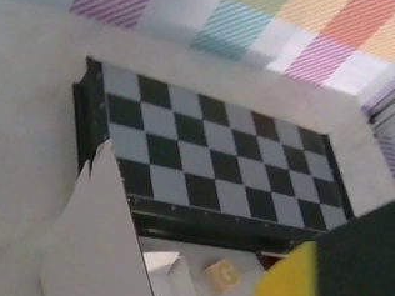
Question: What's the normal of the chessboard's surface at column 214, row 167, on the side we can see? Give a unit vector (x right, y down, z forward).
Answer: [0.54, -0.57, -0.62]

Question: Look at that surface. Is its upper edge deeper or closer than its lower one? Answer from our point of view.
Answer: deeper

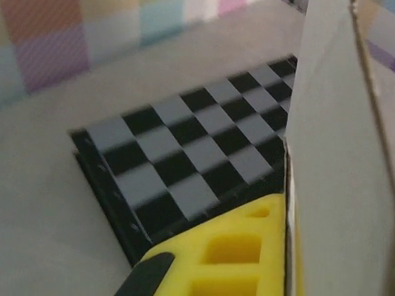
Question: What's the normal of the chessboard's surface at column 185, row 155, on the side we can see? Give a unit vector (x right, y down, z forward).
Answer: [0.09, -0.58, -0.81]

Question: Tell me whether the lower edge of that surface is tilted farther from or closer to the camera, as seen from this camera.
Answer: closer

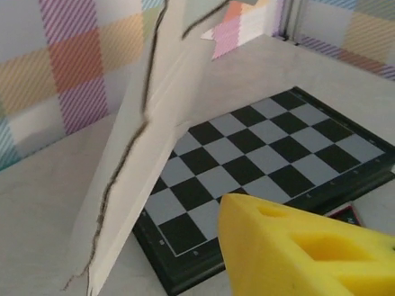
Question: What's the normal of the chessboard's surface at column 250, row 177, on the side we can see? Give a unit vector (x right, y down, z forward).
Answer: [0.08, -0.71, -0.70]

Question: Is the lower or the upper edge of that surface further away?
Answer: upper

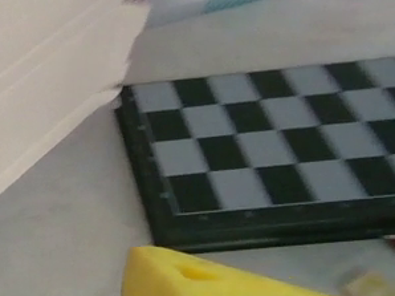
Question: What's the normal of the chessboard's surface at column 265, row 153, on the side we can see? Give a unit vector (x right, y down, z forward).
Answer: [0.19, -0.61, -0.77]

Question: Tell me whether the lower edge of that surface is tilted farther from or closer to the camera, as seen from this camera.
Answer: closer

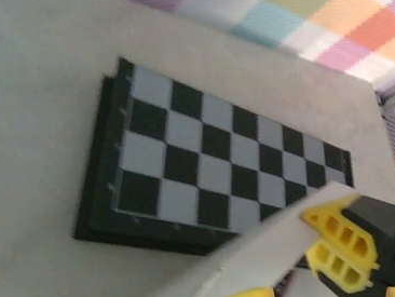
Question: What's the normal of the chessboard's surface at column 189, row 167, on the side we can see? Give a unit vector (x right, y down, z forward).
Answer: [0.51, -0.37, -0.78]

